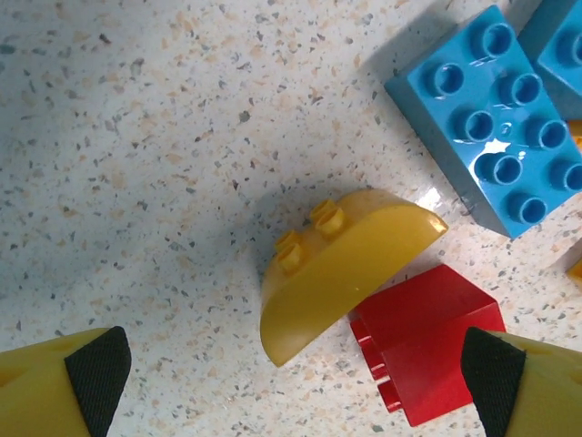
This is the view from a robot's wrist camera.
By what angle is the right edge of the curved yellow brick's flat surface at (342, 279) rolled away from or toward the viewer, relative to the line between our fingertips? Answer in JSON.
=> {"direction": "away", "degrees": 5}
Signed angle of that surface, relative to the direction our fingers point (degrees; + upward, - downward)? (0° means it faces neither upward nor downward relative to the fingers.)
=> 15
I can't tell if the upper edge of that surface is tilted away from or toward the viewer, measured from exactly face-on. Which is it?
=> Toward.
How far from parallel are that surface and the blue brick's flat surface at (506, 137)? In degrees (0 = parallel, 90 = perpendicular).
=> 2°.
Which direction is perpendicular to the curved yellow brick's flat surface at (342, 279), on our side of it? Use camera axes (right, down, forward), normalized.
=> x=0.06, y=0.21, z=-0.97
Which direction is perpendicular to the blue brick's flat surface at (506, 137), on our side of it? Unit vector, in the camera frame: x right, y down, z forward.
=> x=0.05, y=0.25, z=-0.97
